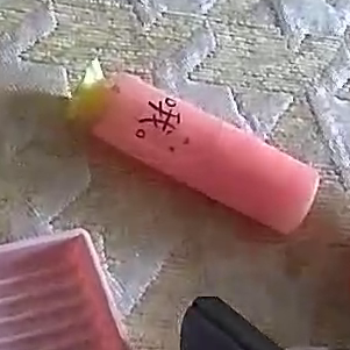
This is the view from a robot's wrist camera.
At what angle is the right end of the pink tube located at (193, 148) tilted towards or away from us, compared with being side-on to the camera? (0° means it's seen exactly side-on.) 8° away
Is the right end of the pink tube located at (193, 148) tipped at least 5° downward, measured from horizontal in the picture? yes
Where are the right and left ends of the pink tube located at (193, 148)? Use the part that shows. (309, 209) and (76, 87)
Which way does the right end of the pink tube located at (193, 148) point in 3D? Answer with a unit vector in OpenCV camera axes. x=0.88, y=0.45, z=0.13
